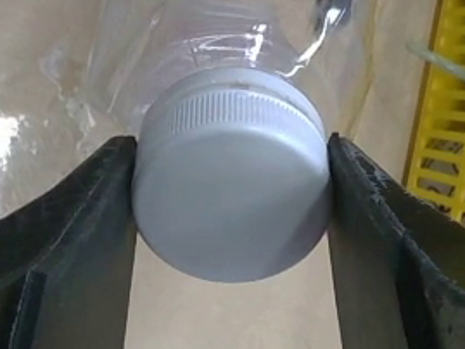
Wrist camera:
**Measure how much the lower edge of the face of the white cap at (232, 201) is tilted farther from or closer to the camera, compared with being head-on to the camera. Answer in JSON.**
{"direction": "farther", "degrees": 35}

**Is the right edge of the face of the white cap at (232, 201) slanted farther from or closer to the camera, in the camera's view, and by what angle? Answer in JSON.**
{"direction": "farther", "degrees": 3}

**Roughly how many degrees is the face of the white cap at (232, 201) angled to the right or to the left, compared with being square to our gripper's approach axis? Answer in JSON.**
{"direction": "right", "degrees": 3}

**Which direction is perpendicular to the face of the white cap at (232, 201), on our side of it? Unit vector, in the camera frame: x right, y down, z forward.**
[0.04, 0.55, -0.84]

